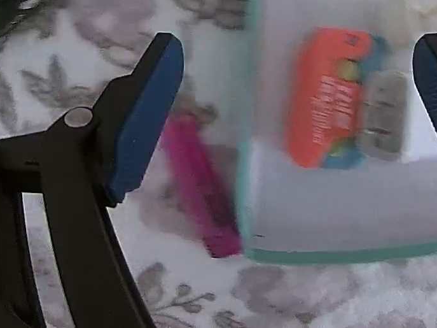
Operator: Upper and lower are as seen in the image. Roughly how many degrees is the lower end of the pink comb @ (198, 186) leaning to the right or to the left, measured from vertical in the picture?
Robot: to the right by 23 degrees
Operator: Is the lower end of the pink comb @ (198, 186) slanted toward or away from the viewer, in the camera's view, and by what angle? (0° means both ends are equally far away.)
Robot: away from the viewer by 7 degrees
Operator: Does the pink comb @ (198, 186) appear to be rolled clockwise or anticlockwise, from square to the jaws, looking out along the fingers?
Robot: anticlockwise
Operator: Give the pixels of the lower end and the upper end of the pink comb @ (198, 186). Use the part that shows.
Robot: (231, 256) and (170, 114)
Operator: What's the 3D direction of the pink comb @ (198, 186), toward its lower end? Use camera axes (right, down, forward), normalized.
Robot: (0.35, 0.93, 0.07)
